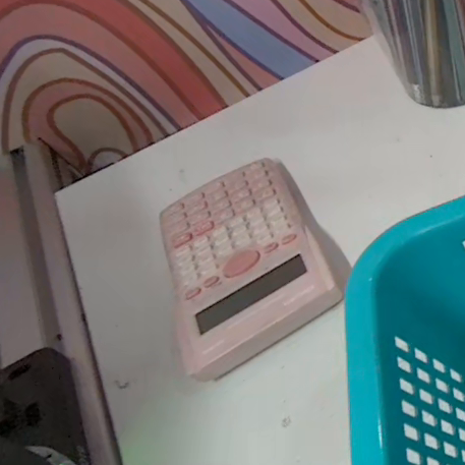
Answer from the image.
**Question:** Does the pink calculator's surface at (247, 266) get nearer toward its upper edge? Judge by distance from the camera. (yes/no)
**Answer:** No.

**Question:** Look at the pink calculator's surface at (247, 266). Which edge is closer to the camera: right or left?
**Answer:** The right edge.

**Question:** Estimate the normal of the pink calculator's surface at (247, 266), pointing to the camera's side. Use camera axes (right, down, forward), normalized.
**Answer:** [-0.53, -0.60, -0.60]

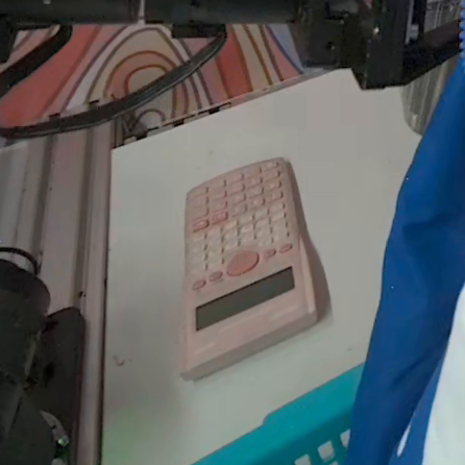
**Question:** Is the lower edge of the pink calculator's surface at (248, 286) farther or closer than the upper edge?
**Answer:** Closer.

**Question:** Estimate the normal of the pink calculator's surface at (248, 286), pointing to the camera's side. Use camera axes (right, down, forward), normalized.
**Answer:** [-0.32, -0.63, -0.71]

